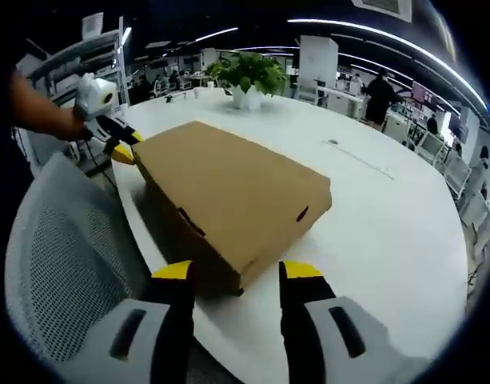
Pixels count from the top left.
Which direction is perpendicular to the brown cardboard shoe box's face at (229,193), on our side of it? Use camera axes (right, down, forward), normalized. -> [-0.05, -0.73, -0.68]
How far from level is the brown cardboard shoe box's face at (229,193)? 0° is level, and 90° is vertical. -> 4 deg
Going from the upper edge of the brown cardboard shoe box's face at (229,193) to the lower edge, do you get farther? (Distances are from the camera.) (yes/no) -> no
